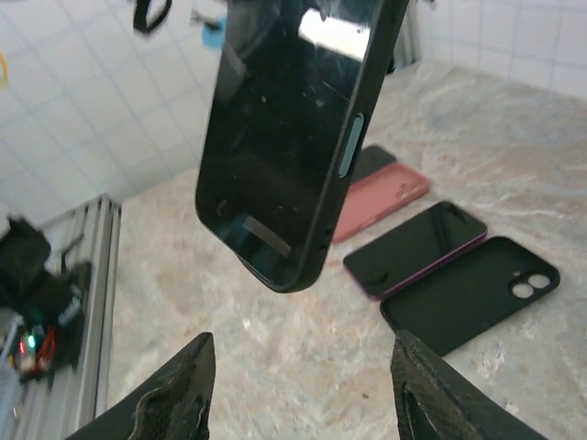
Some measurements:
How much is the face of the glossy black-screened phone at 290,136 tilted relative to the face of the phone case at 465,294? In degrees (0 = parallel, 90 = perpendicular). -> 49°
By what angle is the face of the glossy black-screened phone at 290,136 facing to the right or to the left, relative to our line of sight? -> 46° left
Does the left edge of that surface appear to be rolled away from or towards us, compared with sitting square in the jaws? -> away
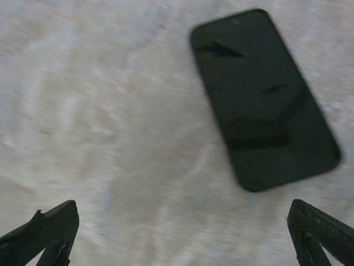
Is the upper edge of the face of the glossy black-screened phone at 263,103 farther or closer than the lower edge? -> farther
